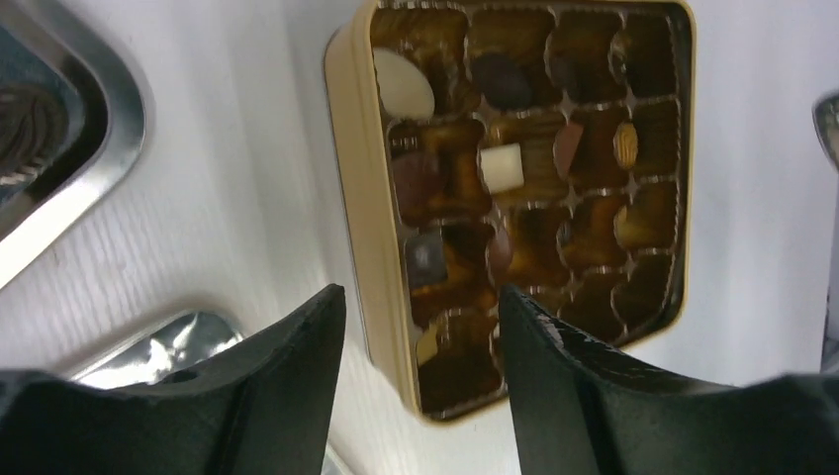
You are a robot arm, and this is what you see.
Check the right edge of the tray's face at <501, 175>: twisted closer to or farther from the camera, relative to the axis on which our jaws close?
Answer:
farther
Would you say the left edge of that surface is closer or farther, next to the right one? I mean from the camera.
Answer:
closer
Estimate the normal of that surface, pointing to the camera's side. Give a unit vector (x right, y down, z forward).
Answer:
[0.36, 0.15, -0.92]
